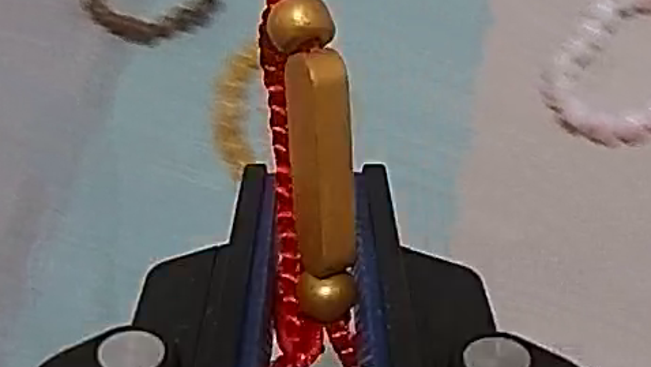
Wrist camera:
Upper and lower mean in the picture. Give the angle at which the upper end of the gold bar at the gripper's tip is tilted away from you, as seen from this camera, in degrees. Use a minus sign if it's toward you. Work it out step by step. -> Ends: upper x=314, y=48; lower x=330, y=274
Axis, lower to upper (right, down, forward): [-0.07, -0.98, -0.19]
Result: -9
